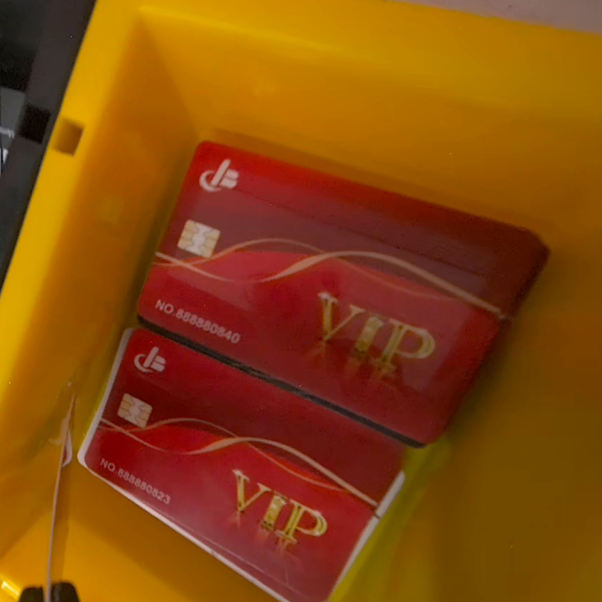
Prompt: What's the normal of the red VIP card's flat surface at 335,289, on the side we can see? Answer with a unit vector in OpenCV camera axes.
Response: [0.03, 0.01, -1.00]

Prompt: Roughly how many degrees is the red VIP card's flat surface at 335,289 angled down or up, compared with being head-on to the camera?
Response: 0 degrees

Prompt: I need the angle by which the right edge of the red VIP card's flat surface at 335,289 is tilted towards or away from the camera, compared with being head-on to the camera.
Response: 5 degrees away

